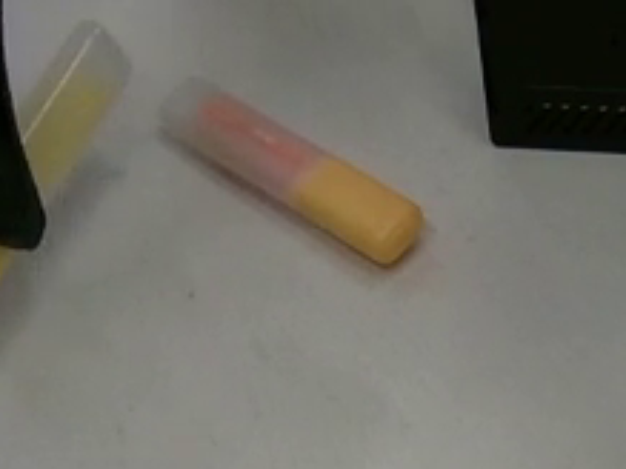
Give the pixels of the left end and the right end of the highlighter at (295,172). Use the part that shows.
(166,98) and (415,242)
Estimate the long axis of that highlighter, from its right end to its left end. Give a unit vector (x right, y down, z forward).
(-0.69, -0.38, 0.62)
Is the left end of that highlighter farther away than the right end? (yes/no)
Yes
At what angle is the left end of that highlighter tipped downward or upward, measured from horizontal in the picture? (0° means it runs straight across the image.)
30 deg up
